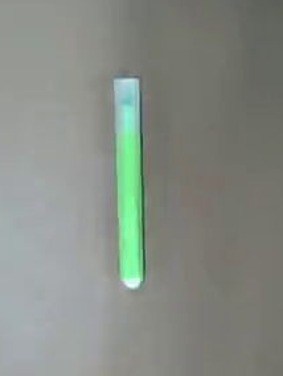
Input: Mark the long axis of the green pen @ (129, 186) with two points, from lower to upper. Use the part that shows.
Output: (133, 289) and (125, 78)
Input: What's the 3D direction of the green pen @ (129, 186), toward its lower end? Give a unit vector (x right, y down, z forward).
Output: [0.03, 0.99, 0.13]
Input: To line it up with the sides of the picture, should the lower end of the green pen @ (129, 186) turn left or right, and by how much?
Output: turn it left by 2°
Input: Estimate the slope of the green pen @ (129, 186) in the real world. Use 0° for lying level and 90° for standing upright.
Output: 1°
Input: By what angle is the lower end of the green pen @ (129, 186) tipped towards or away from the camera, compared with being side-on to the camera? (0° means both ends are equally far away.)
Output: away by 7°
